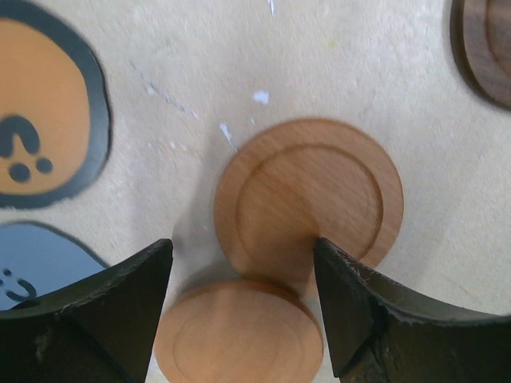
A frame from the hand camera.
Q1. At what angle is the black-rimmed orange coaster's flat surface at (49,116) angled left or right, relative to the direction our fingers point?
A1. right by 1 deg

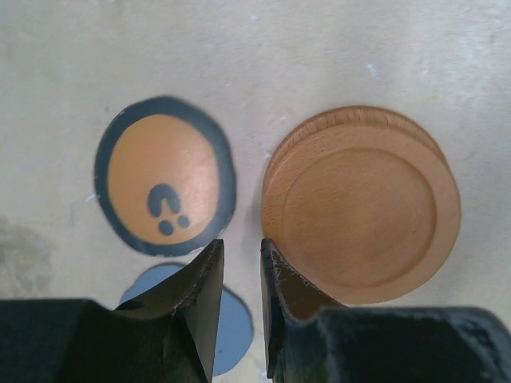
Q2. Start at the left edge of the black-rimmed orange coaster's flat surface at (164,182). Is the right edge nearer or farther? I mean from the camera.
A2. nearer

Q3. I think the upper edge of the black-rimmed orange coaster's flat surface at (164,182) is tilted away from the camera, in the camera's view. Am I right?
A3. no

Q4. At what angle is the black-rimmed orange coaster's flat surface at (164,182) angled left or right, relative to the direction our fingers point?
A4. left by 12 deg

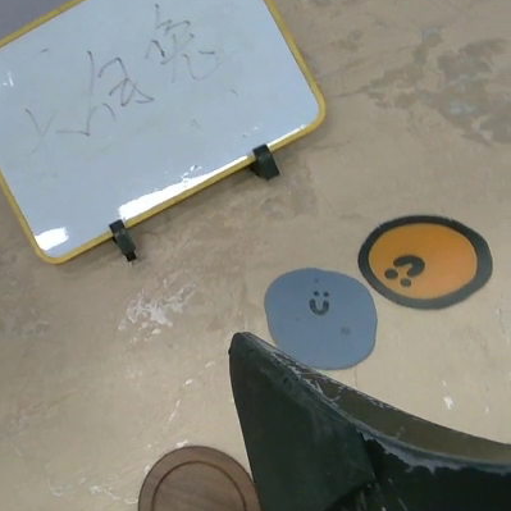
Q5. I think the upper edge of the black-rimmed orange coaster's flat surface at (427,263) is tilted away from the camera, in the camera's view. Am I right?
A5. yes

